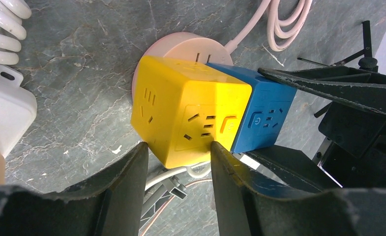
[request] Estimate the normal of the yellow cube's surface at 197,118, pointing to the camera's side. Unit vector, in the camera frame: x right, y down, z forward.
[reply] x=0.57, y=0.41, z=-0.71
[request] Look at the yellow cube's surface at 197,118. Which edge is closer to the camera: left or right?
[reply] The left edge
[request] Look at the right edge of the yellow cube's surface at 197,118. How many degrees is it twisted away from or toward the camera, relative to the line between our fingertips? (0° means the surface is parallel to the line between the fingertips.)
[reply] 32° away from the camera
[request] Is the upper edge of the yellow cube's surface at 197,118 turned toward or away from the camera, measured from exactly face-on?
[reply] Toward the camera
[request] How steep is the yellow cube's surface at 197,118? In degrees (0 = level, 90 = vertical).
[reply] 2°
